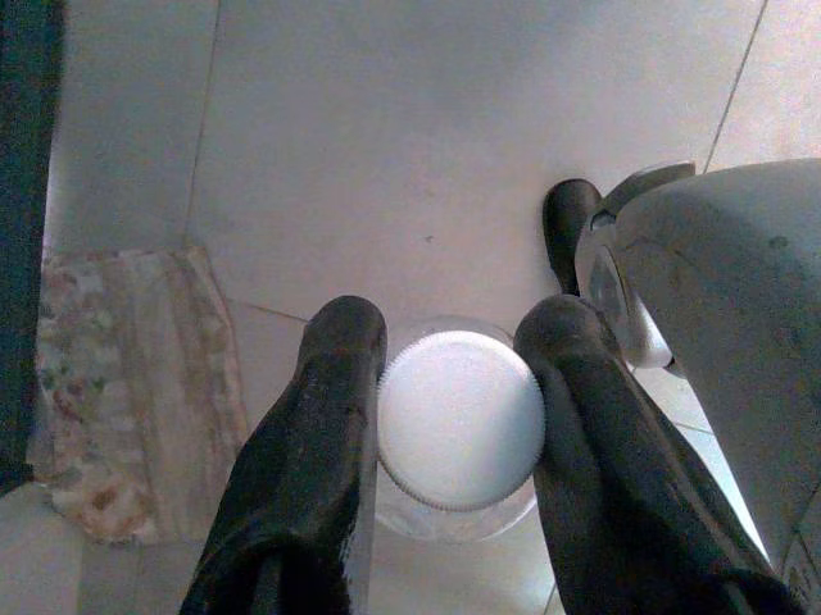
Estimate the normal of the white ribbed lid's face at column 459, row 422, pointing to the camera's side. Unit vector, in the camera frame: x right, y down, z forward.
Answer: [0.00, -0.05, -1.00]
